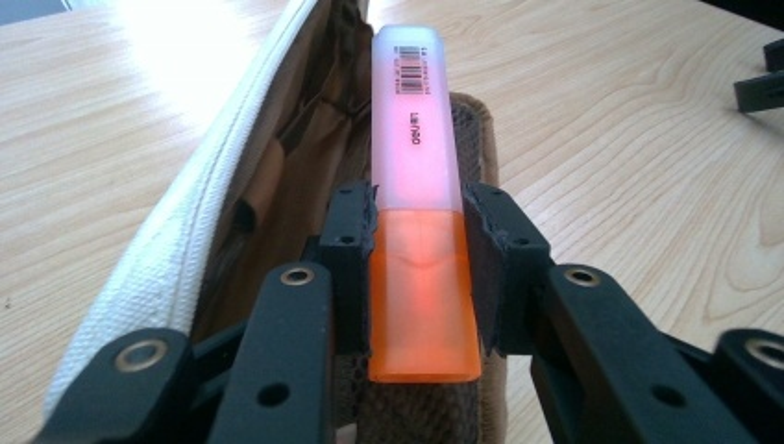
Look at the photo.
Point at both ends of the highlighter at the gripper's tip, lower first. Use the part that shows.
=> x=427, y=383 and x=407, y=24
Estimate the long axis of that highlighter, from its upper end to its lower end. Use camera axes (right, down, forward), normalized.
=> [0.02, 0.90, -0.44]
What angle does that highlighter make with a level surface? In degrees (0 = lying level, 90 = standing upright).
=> 12°
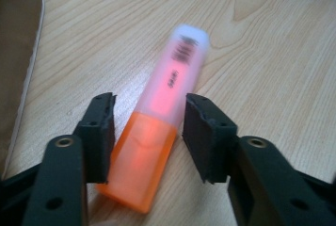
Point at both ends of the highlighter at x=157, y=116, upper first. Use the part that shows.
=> x=194, y=27 and x=120, y=202
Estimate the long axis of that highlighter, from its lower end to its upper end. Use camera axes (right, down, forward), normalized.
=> [0.32, -0.80, 0.51]
